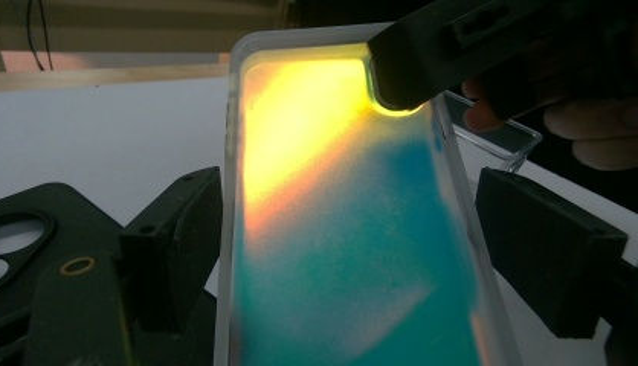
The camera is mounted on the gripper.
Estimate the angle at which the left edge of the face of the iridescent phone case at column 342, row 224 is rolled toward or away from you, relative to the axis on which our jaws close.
Away by 3°.

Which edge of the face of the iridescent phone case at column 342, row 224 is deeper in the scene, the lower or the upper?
Upper.

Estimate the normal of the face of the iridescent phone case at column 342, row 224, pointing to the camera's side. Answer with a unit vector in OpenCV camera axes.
[-0.05, -0.31, -0.95]

